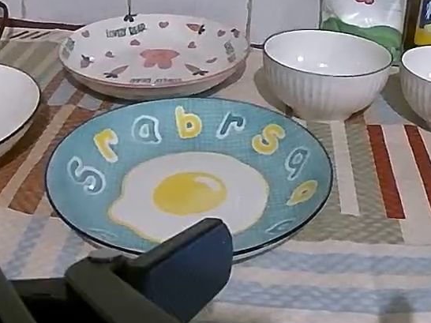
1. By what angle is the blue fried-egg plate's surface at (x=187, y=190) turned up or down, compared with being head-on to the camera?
55 degrees up.
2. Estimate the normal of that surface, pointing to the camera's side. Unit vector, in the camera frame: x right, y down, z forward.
(-0.02, -0.84, -0.54)
